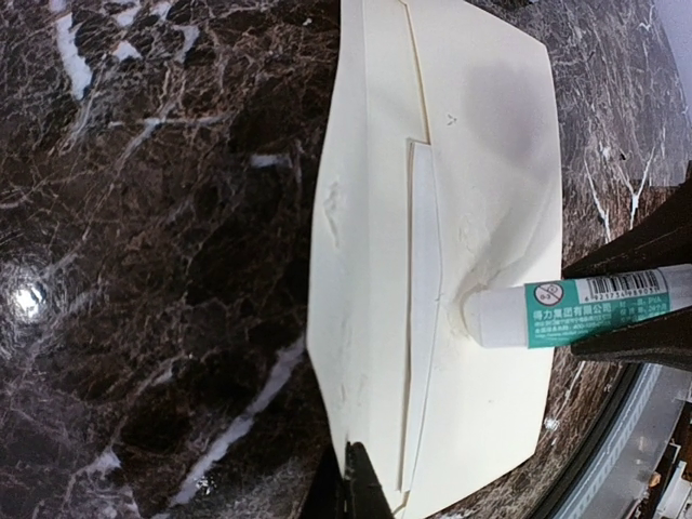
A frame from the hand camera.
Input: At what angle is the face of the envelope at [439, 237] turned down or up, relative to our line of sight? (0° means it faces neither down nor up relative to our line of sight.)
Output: 2 degrees down
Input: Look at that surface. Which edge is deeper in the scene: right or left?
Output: The right edge
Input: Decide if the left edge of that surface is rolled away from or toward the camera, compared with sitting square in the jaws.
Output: Toward the camera
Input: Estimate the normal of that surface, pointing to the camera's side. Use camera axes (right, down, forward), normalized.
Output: [0.47, 0.07, -0.88]
